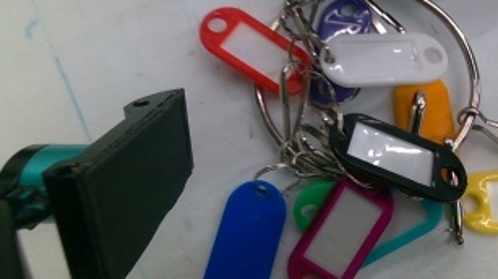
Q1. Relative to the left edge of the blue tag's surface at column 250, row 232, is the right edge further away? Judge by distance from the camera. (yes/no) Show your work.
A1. Normal (right, down, forward): (-0.15, -0.15, -0.98)
Result: no

